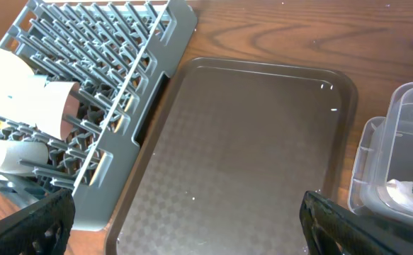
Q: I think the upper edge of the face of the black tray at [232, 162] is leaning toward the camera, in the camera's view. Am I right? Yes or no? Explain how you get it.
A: Normal (right, down, forward): (-0.27, -0.36, -0.89)
Result: No
